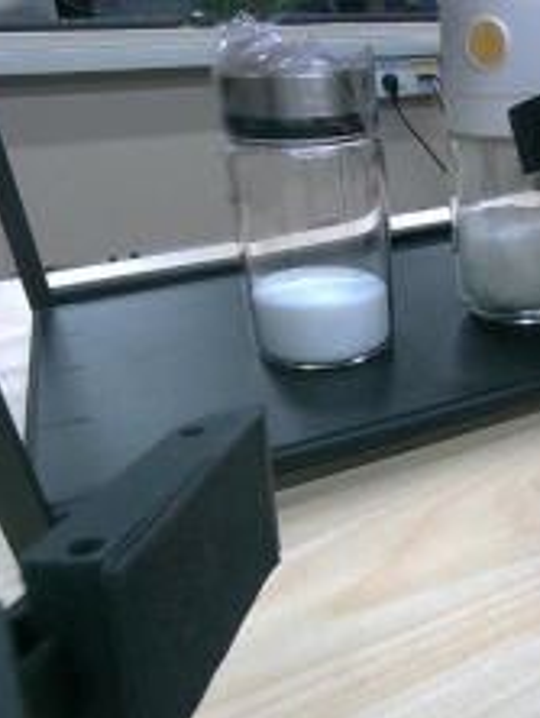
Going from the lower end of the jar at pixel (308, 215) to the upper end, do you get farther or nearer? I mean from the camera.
Nearer
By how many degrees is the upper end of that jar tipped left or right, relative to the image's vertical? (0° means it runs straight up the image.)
7° left
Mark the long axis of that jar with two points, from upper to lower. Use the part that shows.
(289, 49) and (326, 365)
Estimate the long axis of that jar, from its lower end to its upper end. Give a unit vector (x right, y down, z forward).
[-0.13, -0.90, -0.41]
